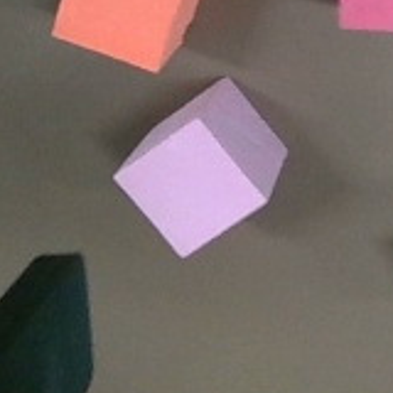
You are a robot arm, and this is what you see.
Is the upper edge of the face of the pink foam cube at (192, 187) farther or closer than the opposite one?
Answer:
closer
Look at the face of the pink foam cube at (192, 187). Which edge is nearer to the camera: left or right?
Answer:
right
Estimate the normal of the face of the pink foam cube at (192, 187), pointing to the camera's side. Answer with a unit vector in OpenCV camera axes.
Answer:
x=-0.26, y=0.44, z=-0.86
